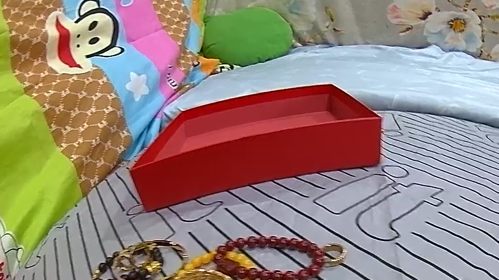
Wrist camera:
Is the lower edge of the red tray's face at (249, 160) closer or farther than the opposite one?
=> Farther.
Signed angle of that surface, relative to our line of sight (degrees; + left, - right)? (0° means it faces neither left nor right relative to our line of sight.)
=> 0
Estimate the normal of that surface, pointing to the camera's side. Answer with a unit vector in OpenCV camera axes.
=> x=0.00, y=0.34, z=-0.94
